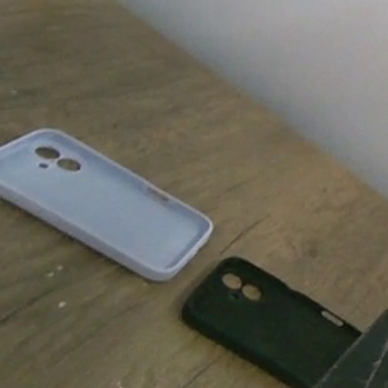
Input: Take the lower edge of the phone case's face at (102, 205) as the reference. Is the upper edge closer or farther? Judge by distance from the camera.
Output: Farther
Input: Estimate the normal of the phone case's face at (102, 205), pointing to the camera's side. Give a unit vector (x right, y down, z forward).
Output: [0.34, -0.72, -0.61]
